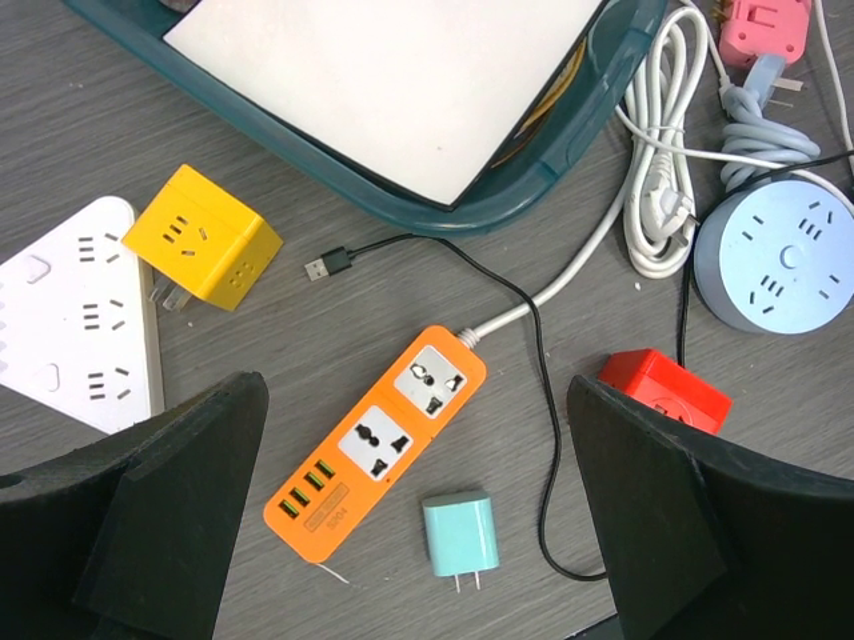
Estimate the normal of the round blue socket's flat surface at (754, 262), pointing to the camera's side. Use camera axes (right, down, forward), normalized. x=0.05, y=0.02, z=-1.00
